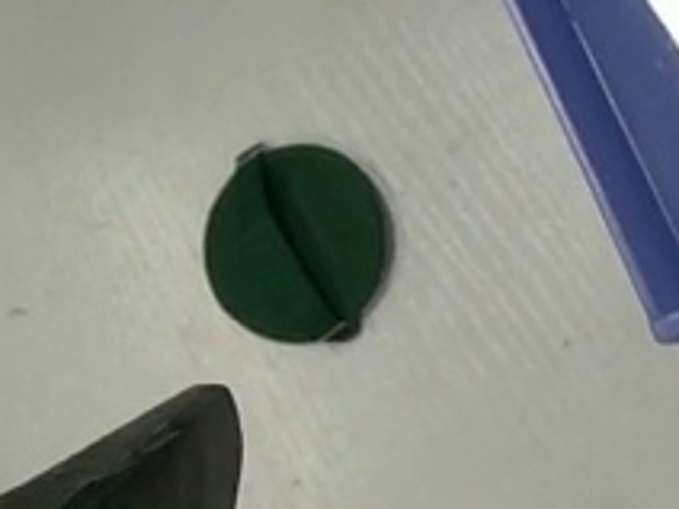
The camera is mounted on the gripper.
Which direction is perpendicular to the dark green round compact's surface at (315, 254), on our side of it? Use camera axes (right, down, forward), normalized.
(-0.42, -0.11, -0.90)

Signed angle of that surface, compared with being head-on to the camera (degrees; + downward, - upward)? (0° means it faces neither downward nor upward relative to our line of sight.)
-7

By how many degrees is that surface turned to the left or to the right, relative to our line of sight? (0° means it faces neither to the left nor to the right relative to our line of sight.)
to the left by 26°

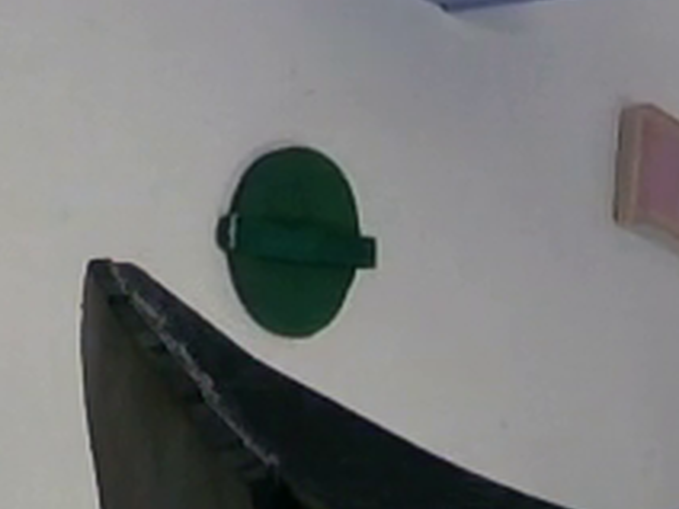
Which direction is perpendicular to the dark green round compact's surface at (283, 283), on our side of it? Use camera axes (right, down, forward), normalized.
(0.78, -0.02, -0.63)

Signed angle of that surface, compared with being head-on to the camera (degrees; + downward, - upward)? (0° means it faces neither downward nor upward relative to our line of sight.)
0

